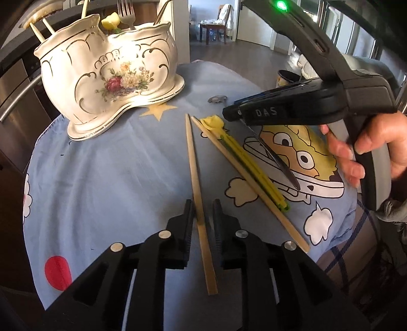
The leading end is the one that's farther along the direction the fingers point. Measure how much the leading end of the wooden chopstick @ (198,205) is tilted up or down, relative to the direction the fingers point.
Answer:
42° up
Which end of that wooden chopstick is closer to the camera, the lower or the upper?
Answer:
Lower
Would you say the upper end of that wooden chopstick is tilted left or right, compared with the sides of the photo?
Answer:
Left
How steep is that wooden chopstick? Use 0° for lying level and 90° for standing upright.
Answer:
0°
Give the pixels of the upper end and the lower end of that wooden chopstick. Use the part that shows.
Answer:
(186,113) and (212,294)
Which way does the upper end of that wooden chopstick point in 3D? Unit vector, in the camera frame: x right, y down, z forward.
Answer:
[-0.15, -0.83, 0.54]
